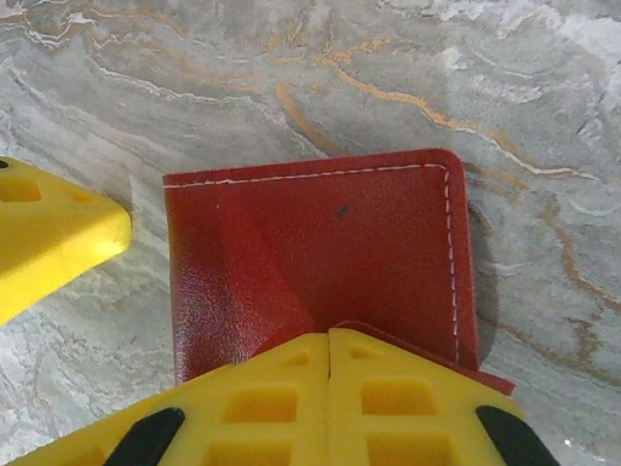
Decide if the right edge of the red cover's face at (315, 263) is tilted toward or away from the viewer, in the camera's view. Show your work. Normal (right, down, forward): [-0.53, 0.09, -0.84]
Result: Toward.
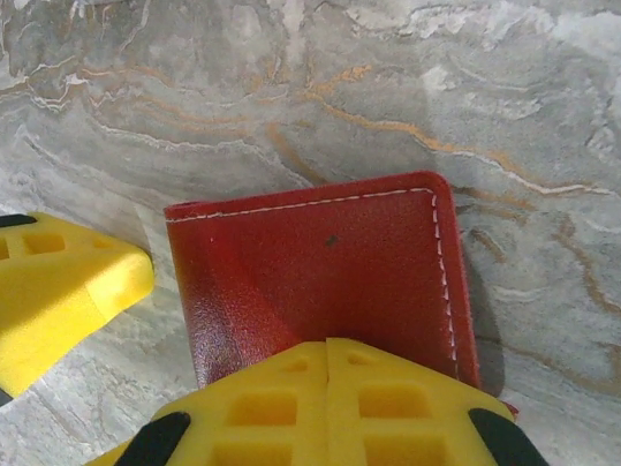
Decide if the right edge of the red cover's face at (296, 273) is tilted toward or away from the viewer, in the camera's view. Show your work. Normal (right, down, forward): [-0.53, 0.20, -0.83]
Result: Toward.
